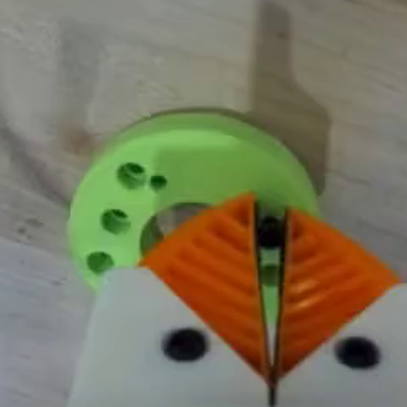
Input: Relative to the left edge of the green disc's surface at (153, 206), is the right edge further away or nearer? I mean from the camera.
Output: Nearer
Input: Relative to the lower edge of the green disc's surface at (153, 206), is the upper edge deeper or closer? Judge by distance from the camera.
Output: Closer
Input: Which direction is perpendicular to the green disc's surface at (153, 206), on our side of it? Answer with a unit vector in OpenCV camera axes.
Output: [-0.11, 0.47, -0.88]
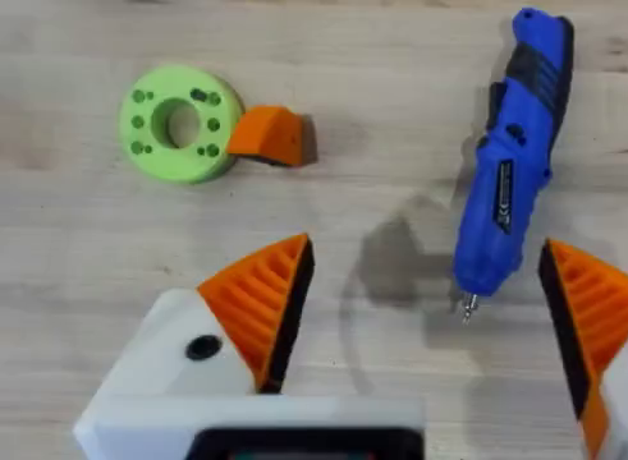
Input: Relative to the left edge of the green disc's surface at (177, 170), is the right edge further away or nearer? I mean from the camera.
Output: Nearer
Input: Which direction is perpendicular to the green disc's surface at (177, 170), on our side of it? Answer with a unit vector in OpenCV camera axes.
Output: [-0.26, 0.05, -0.96]
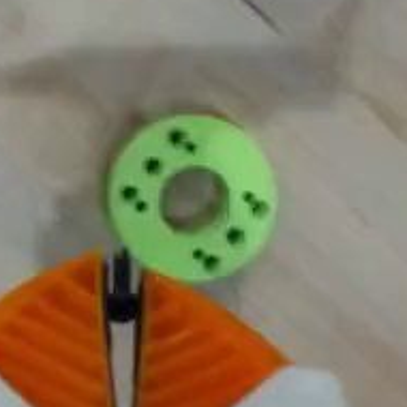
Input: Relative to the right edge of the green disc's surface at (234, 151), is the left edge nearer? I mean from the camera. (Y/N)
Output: Y
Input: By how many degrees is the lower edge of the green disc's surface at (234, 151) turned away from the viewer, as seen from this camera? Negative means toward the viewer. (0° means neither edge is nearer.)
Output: 5
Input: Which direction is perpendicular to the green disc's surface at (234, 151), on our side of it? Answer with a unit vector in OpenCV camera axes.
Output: [0.18, 0.14, -0.97]
